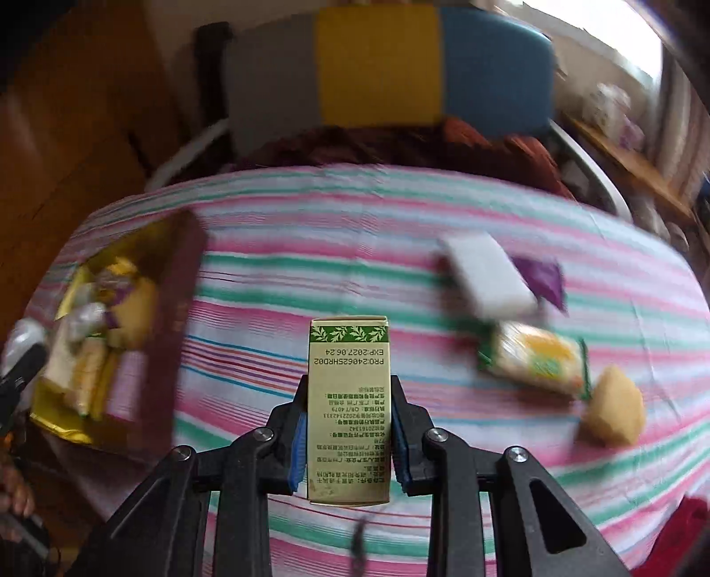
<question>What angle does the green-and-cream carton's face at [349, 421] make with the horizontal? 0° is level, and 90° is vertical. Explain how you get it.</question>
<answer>Normal (right, down, forward): x=0.01, y=-0.47, z=-0.89
Up: x=-0.07, y=-0.60, z=-0.80
Result: 10 deg</answer>
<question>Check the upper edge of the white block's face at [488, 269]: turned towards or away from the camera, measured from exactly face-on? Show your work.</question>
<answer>Normal (right, down, forward): x=-0.13, y=-0.69, z=-0.71
Result: away</answer>
